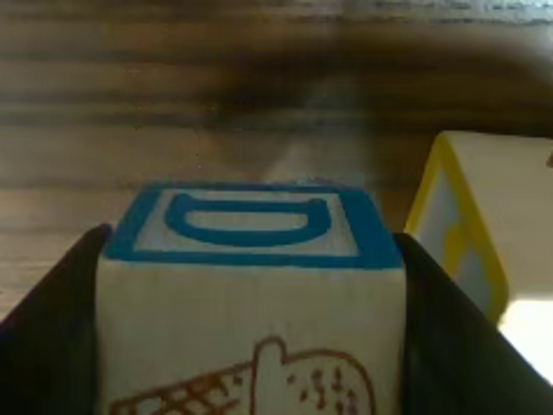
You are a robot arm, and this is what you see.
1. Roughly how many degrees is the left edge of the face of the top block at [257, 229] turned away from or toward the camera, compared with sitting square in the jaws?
2 deg toward the camera.
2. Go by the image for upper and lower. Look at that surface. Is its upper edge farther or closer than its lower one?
Farther.
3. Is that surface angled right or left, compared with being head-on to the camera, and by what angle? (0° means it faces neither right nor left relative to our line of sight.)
7 deg right.
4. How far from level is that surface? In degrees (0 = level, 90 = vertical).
69 deg.
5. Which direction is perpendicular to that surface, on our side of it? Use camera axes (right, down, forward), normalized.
[0.05, -0.92, -0.38]
